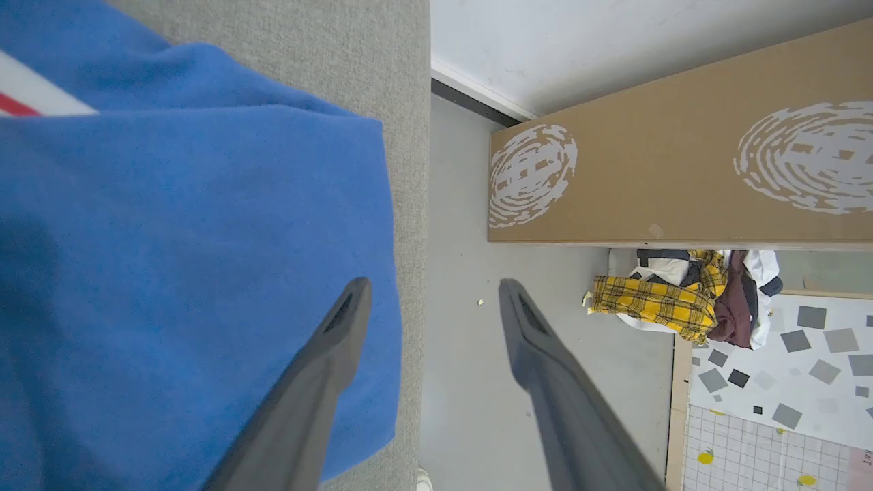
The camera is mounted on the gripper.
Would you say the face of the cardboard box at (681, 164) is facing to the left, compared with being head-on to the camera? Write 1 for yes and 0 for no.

1

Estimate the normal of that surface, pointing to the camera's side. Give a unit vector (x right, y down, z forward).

x=-0.76, y=-0.05, z=-0.65

